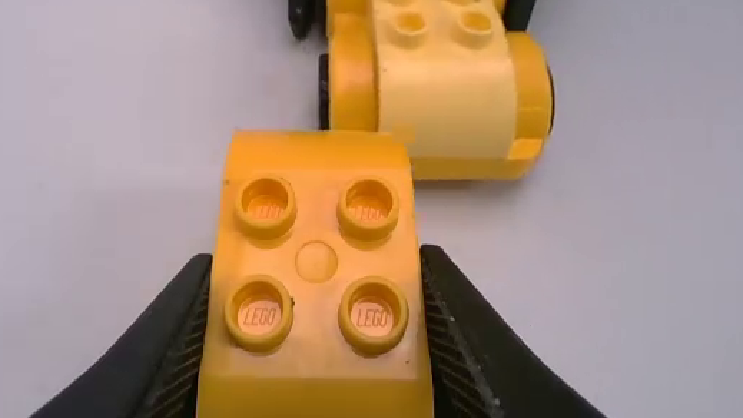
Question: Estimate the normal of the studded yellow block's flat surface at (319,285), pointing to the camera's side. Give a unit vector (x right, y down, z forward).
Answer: x=0.09, y=-0.44, z=-0.89

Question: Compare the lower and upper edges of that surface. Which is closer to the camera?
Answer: the lower edge

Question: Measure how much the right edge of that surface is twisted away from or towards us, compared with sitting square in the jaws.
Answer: 0°

